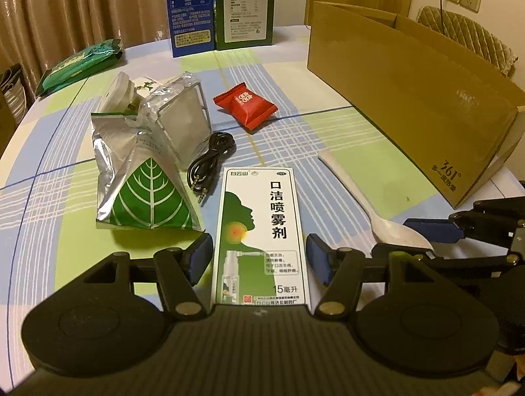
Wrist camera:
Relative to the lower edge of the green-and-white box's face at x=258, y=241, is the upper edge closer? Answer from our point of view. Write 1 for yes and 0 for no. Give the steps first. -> Normal (right, down, forward): x=-0.01, y=-0.62, z=-0.78
Result: 0
